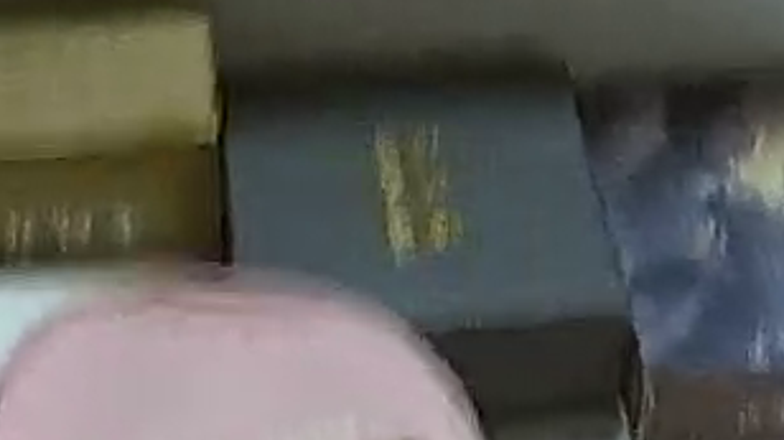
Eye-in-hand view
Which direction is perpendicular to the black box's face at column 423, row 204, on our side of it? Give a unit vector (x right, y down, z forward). x=0.02, y=-0.73, z=-0.68
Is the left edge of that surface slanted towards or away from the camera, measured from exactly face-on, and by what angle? 3 degrees towards
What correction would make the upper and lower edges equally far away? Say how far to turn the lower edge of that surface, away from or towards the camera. Turn it 47 degrees away from the camera
